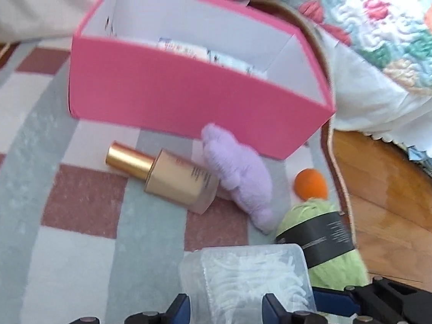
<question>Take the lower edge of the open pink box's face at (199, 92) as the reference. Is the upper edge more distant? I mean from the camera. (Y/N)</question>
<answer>N</answer>
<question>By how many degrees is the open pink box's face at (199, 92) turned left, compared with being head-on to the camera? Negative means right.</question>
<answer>0</answer>
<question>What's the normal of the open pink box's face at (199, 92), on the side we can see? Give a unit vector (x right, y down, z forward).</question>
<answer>(0.03, 0.80, -0.59)</answer>
